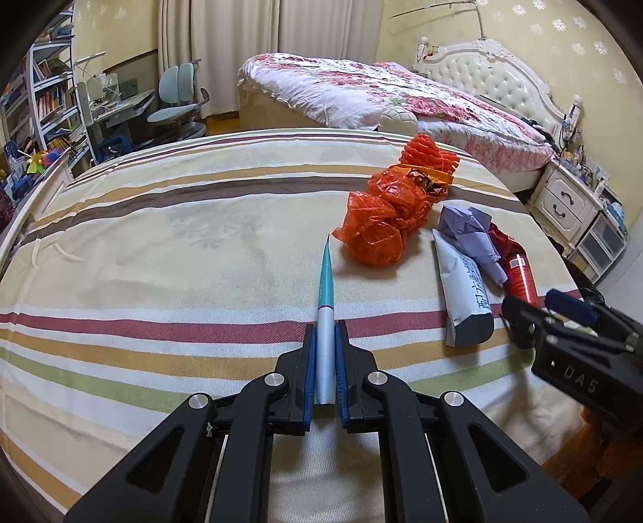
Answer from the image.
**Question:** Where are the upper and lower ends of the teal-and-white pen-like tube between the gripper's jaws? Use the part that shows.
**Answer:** [326, 239] and [325, 404]

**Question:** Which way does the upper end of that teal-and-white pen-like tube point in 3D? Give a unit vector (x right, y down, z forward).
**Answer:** x=0.02, y=-0.65, z=0.76

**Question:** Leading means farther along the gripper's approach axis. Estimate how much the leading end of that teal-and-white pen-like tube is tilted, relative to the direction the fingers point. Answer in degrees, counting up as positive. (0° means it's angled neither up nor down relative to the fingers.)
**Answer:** 27

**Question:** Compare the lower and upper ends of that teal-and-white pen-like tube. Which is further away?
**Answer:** Upper.

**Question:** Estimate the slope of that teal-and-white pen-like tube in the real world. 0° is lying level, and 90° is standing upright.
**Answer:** 8°.

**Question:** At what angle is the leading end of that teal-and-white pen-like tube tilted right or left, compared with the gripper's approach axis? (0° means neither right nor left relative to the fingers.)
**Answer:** 1° right.

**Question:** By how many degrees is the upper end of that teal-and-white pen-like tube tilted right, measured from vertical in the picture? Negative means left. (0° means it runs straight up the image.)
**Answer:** 0

